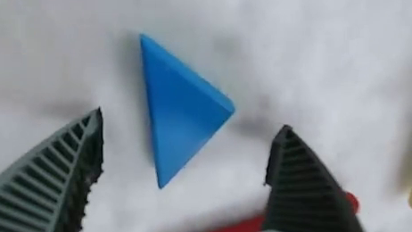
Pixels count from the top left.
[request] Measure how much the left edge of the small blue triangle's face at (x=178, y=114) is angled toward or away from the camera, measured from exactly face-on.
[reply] 7 deg toward
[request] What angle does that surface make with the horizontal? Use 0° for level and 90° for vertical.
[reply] 2 deg
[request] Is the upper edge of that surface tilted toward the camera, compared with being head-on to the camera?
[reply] yes
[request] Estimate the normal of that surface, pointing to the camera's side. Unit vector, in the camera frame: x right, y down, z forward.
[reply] [0.17, 0.50, -0.85]
